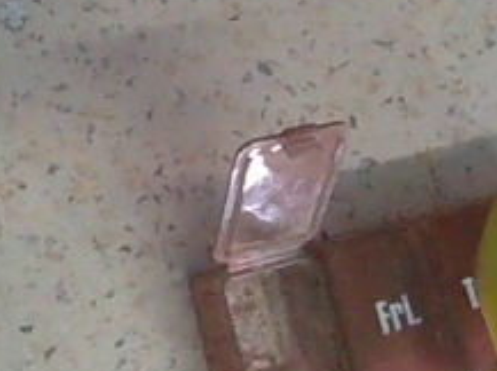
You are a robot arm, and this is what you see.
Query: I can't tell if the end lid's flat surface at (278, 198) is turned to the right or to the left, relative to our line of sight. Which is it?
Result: Right.
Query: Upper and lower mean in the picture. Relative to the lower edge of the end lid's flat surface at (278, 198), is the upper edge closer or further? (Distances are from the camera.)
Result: Closer.
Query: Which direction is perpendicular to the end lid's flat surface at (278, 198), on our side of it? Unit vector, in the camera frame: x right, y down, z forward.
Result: (0.40, 0.74, -0.54)
